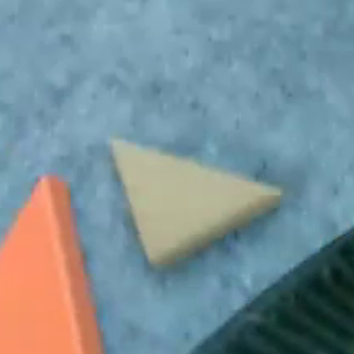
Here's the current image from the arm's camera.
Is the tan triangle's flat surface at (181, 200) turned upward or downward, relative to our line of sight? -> upward
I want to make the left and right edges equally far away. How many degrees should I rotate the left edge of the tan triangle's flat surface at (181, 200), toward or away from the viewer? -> turn it 28° toward the viewer
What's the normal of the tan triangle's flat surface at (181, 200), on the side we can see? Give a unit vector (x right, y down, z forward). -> [-0.46, -0.22, -0.86]
